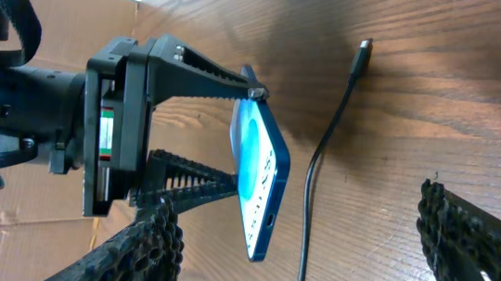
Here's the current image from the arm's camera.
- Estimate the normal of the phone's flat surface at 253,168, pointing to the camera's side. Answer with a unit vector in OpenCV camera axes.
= x=-0.97, y=-0.10, z=-0.23
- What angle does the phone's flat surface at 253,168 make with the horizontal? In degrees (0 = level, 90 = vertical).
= 22°
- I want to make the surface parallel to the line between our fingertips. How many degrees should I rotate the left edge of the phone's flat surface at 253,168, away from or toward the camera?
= Turn it toward the camera by 69°
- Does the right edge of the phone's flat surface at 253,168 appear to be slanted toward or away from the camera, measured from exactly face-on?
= Toward
